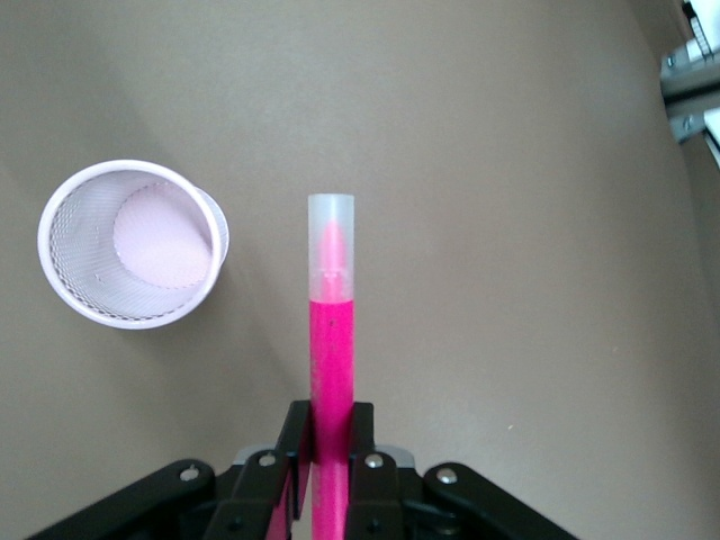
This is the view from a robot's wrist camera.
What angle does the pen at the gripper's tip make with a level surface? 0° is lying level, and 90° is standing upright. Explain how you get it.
Ends: upper (330,195); lower (334,539)
Axis, lower to upper (right, down, forward): (-0.01, -1.00, -0.07)
Up: (0.22, 0.12, -0.97)
Result: 3 degrees
